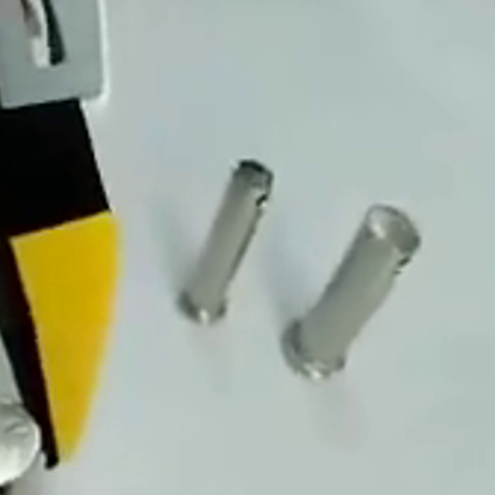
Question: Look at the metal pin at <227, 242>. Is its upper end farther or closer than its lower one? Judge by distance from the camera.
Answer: closer

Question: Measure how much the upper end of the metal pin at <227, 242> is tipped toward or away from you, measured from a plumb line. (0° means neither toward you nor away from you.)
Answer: 1° away

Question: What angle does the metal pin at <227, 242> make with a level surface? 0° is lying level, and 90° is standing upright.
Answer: 89°

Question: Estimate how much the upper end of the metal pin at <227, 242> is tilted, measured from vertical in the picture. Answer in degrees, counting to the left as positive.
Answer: -23

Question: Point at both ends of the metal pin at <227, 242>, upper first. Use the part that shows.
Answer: <259, 164> and <193, 320>

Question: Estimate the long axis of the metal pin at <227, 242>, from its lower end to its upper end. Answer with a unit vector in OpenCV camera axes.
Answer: [0.32, -0.68, -0.65]

